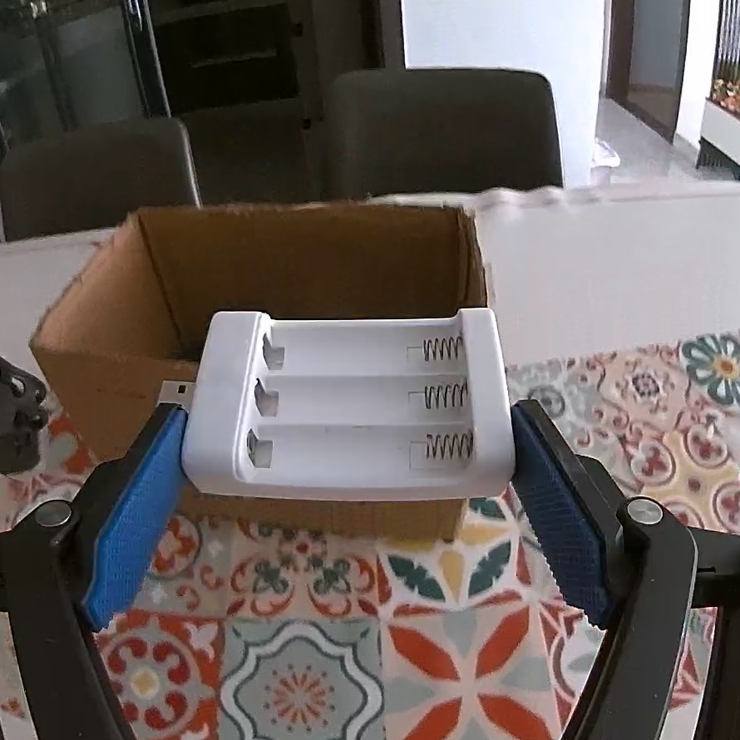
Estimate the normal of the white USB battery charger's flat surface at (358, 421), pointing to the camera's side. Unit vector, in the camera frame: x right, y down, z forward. [-0.05, -0.51, -0.86]
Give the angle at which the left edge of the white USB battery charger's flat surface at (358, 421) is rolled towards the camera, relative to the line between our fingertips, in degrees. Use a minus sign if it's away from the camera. -5
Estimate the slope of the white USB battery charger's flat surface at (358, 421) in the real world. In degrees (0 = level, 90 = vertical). 13°
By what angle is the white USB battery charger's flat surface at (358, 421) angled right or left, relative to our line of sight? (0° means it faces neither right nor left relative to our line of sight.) 4° left
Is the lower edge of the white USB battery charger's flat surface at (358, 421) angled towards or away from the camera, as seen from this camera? Towards
